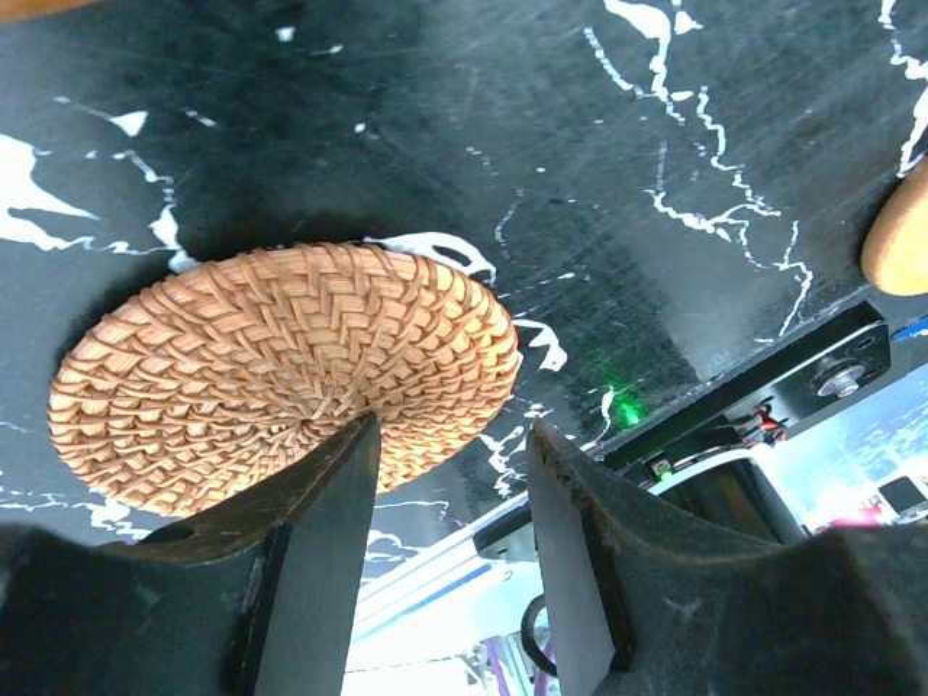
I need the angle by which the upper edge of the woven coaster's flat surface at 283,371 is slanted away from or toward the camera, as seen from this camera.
toward the camera by 49 degrees
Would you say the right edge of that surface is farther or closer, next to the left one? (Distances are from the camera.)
farther
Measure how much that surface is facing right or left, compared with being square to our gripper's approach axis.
right by 19 degrees
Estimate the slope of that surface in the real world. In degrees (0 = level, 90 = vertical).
3 degrees
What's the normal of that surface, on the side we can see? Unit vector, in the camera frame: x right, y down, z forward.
[0.33, 0.72, -0.61]
